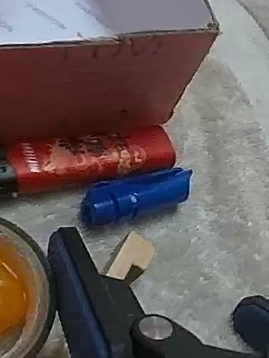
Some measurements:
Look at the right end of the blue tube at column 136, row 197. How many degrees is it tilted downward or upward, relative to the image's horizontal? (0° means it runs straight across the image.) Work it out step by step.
Ends: right column 194, row 183; left column 77, row 211
Result: upward by 14 degrees
